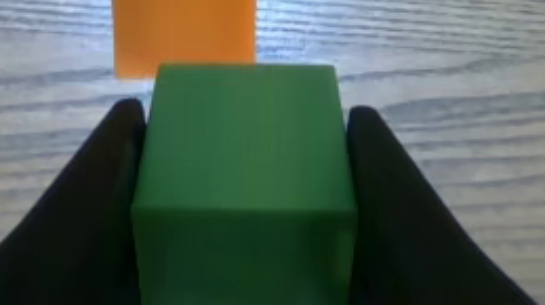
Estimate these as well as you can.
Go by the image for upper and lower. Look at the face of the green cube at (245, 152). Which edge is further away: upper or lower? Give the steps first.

Normal (right, down, forward): (0.06, -0.66, -0.75)
Result: The upper edge.

